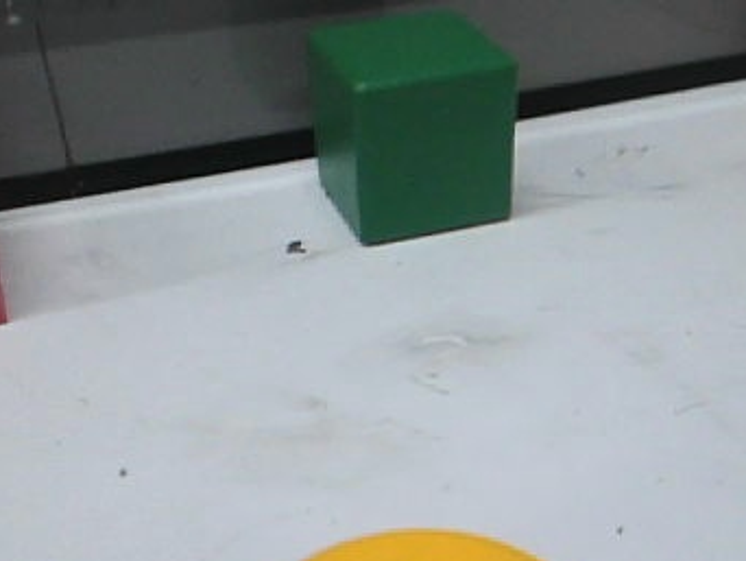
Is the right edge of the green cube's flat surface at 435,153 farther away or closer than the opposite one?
Farther away.
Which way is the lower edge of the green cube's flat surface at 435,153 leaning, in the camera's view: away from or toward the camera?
Away from the camera.
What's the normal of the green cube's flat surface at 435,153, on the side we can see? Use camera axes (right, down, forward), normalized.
x=0.26, y=0.50, z=-0.83
